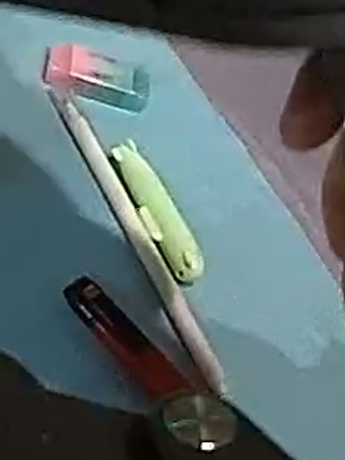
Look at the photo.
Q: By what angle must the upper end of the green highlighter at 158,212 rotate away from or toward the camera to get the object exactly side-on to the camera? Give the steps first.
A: Ends: upper 119,143; lower 196,281
Axis, lower to upper (right, down, forward): [-0.48, -0.81, 0.35]
Result: Turn it toward the camera by 22 degrees
